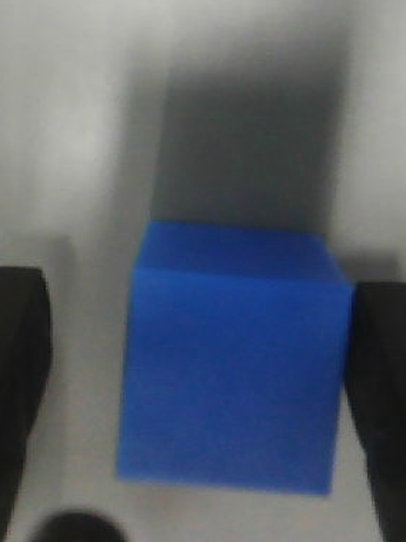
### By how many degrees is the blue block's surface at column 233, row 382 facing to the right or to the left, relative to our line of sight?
Right by 4 degrees.

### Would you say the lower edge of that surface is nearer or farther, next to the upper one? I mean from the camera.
Farther.

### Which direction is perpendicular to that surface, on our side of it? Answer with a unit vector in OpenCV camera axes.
[0.02, 0.25, -0.97]

